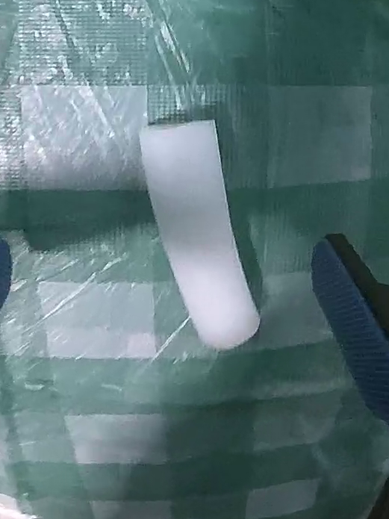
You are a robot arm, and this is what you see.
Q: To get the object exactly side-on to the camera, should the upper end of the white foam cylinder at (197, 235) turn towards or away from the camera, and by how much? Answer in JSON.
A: {"turn": "away", "degrees": 24}
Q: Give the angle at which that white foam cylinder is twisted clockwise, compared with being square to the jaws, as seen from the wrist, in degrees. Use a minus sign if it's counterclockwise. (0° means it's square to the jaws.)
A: -15
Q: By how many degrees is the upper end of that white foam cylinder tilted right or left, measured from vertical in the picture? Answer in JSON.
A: {"direction": "left", "degrees": 14}
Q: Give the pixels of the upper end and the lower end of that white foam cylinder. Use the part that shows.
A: (167, 119) and (227, 349)
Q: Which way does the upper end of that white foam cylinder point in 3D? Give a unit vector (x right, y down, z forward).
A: x=-0.23, y=-0.87, z=-0.43
